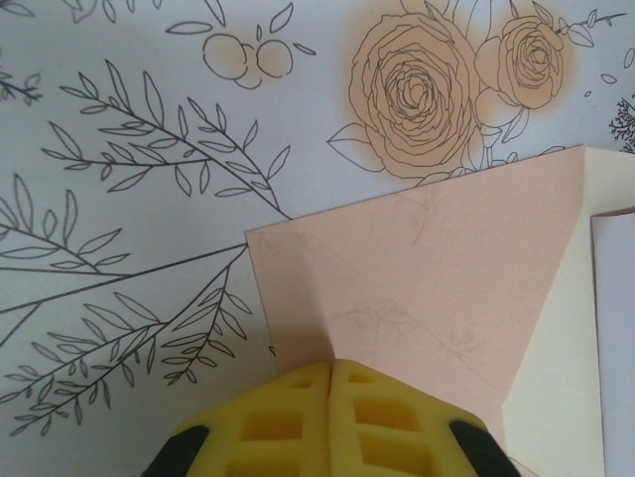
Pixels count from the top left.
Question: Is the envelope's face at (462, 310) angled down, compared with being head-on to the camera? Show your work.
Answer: Normal (right, down, forward): x=0.37, y=0.08, z=-0.93
Result: yes

